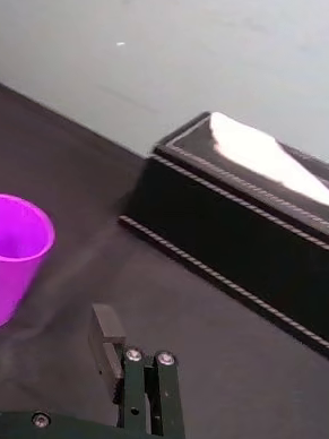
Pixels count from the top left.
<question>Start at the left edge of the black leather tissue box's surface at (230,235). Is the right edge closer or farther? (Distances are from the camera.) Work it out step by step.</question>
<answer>Normal (right, down, forward): x=-0.39, y=0.42, z=-0.82
Result: Closer.</answer>
